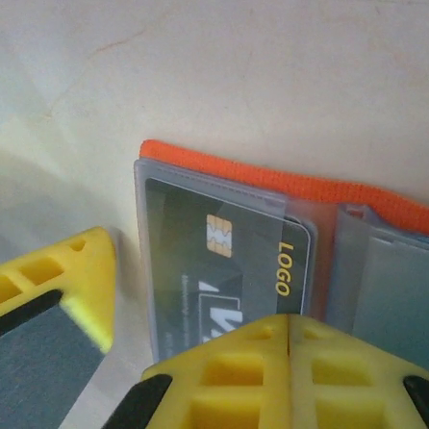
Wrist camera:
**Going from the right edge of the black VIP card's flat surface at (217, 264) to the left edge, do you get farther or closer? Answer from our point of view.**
Farther.

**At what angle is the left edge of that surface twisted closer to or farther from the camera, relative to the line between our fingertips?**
Farther by 31 degrees.

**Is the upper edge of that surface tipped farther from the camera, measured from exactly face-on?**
No.

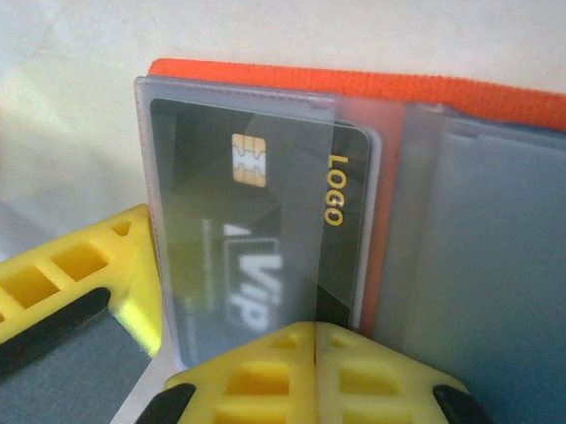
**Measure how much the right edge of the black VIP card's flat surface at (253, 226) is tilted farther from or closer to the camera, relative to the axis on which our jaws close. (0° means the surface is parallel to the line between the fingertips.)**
Closer by 24 degrees.

